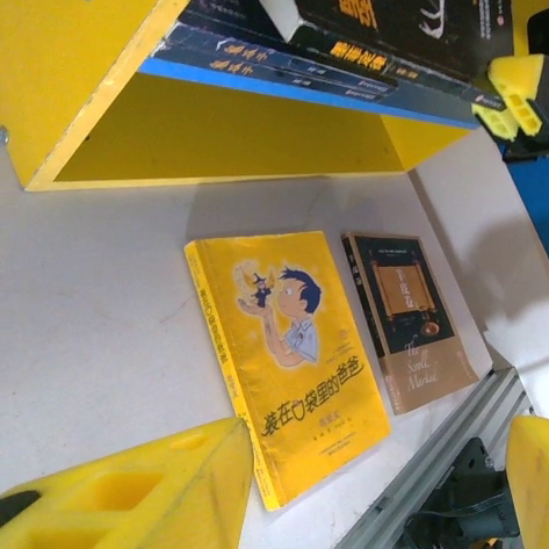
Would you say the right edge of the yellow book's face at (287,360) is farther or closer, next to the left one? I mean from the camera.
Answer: Farther.
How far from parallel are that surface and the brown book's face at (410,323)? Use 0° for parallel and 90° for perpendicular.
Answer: 1 degree.
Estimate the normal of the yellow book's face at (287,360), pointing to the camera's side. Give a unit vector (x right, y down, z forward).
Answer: x=0.57, y=-0.35, z=-0.75
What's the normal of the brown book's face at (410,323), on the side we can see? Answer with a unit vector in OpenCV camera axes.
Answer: x=0.56, y=-0.36, z=-0.75
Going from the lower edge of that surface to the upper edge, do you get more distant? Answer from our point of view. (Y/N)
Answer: Y
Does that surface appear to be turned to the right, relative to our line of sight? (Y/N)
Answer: Y
